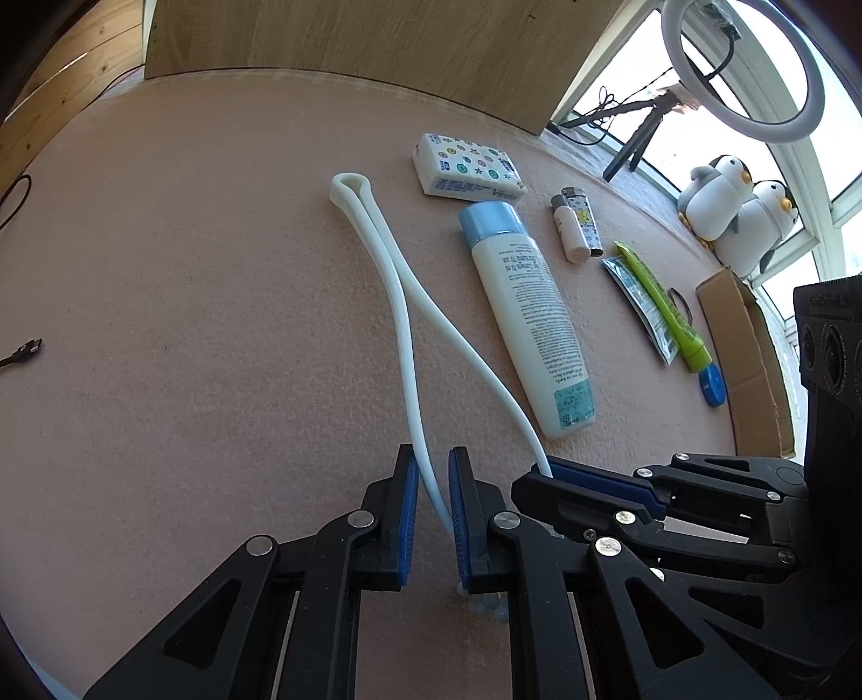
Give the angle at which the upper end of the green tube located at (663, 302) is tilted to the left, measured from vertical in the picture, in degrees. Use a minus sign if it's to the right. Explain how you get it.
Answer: Ends: upper (616, 239); lower (703, 370)
Result: 34
